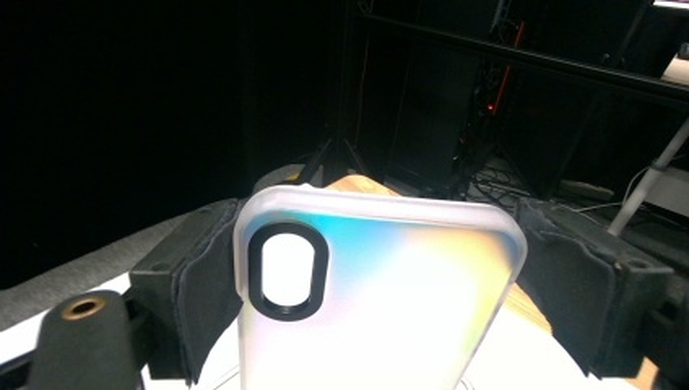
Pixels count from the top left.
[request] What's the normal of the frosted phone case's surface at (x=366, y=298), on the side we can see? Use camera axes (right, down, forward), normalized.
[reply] x=0.05, y=0.44, z=-0.89
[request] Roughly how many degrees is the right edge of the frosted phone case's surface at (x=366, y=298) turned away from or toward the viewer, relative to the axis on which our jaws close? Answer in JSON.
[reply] {"direction": "away", "degrees": 3}
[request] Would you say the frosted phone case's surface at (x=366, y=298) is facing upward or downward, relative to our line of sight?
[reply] down
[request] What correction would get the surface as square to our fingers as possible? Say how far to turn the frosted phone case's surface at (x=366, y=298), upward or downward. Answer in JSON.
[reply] {"turn": "up", "degrees": 8}
